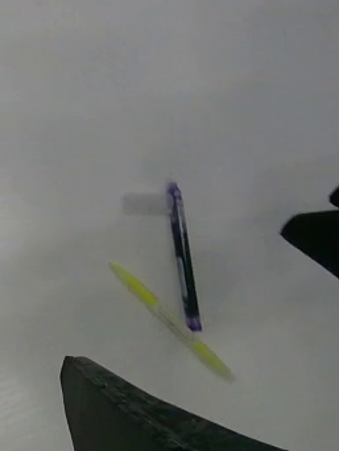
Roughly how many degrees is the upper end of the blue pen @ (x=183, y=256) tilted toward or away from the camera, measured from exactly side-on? 1 degree away from the camera
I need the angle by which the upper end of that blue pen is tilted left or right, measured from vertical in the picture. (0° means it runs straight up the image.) 9 degrees left
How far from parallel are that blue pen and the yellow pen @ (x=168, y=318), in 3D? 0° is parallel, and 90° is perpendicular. 44 degrees
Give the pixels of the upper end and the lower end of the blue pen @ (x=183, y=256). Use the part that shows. (x=171, y=181) and (x=194, y=331)
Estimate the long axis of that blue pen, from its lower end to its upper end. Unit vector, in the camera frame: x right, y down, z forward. [-0.17, -0.98, 0.07]
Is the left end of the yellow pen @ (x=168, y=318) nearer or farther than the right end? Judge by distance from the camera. nearer
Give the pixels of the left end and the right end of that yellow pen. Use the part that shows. (x=110, y=262) and (x=230, y=379)
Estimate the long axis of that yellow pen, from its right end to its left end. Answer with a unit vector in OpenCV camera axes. [-0.59, -0.66, -0.46]
